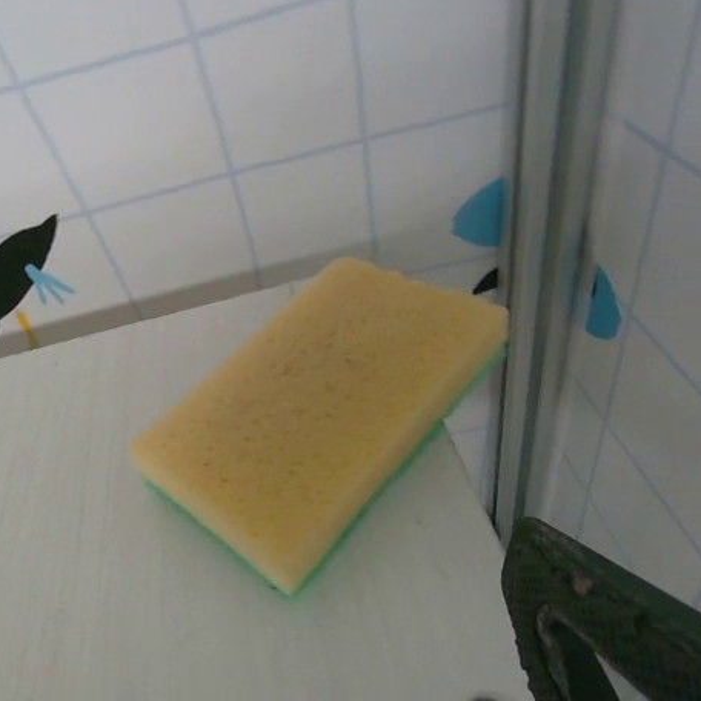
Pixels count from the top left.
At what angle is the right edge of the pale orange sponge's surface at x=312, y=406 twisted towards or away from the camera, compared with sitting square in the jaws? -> towards the camera by 13°
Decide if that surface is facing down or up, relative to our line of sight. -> up
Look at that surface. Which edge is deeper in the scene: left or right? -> the left edge
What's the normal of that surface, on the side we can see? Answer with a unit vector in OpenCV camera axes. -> (-0.10, -0.69, -0.71)
